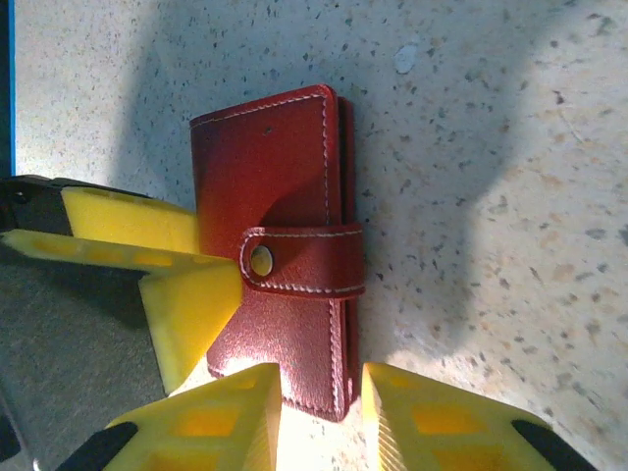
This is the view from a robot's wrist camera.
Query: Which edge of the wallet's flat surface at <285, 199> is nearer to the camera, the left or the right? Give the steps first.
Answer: Normal (right, down, forward): (-0.61, 0.07, -0.79)
Result: The right edge
